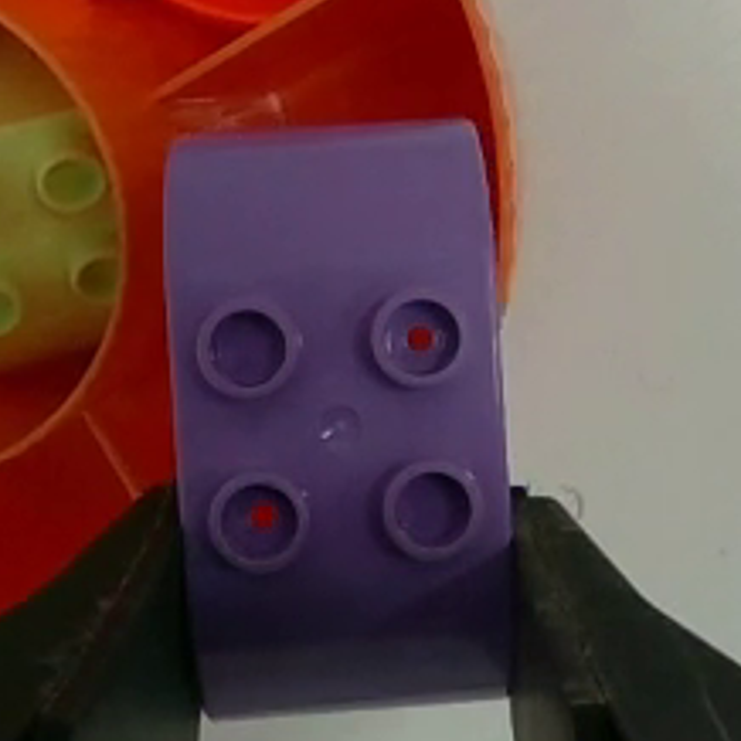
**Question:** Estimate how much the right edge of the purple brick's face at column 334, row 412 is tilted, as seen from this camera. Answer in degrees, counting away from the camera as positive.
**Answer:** -4

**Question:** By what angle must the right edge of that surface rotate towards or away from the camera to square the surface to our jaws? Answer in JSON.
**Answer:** {"turn": "away", "degrees": 1}

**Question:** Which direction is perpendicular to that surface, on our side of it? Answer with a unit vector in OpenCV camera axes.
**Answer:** x=-0.05, y=-0.01, z=-1.00

